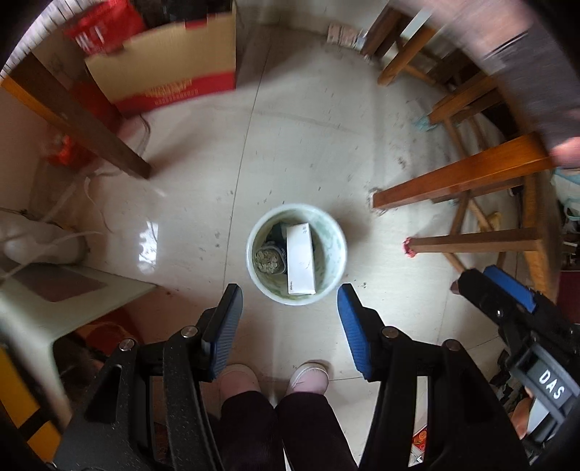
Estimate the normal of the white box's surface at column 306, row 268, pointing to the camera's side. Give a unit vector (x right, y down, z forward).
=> x=-0.17, y=-0.51, z=-0.84
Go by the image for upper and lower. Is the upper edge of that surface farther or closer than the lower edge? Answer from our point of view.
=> farther
